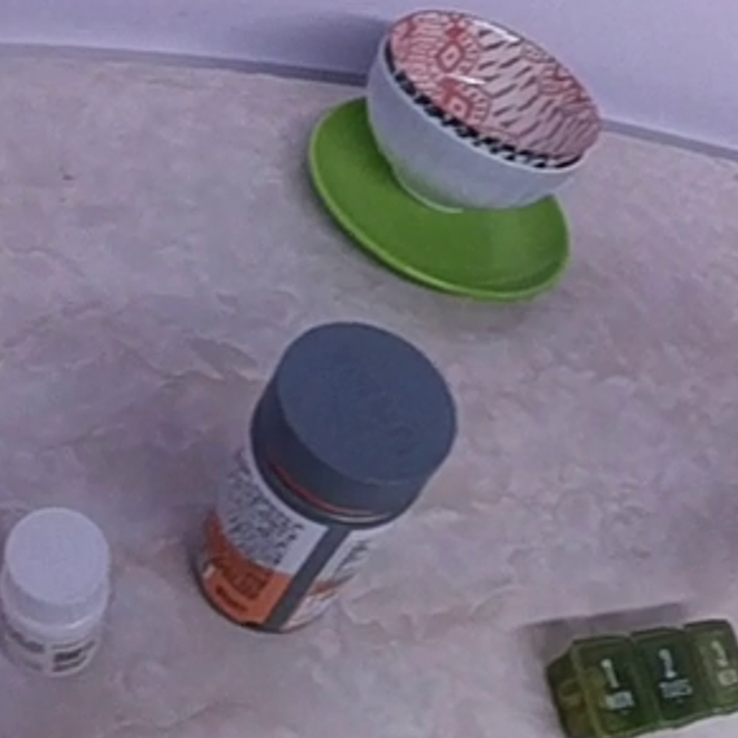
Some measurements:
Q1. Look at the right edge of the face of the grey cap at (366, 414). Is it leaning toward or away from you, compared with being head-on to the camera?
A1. away

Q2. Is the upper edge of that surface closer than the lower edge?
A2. no

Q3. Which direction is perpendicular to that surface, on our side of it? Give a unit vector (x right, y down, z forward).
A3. x=0.33, y=-0.54, z=-0.77

